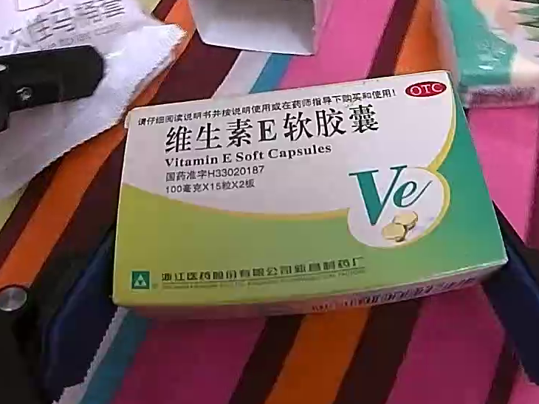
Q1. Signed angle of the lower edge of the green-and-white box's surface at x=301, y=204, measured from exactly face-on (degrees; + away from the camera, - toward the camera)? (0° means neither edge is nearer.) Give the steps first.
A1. Normal (right, down, forward): [-0.14, -0.34, -0.93]
Result: -20

